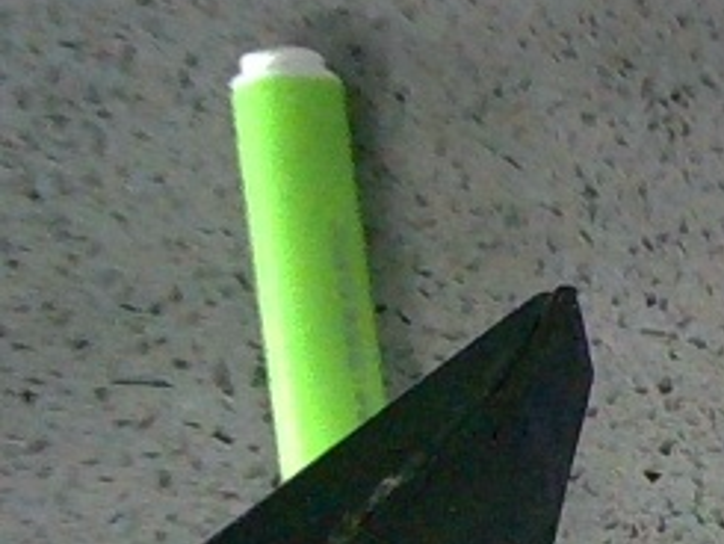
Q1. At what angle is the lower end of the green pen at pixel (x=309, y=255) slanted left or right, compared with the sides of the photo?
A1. 8 deg right.

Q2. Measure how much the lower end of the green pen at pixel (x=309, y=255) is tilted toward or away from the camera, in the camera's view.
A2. 8 deg toward.

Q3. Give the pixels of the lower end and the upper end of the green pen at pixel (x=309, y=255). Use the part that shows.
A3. (x=338, y=465) and (x=282, y=48)

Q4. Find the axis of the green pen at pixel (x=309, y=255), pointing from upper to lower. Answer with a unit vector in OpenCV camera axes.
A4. [0.15, 0.98, -0.11]

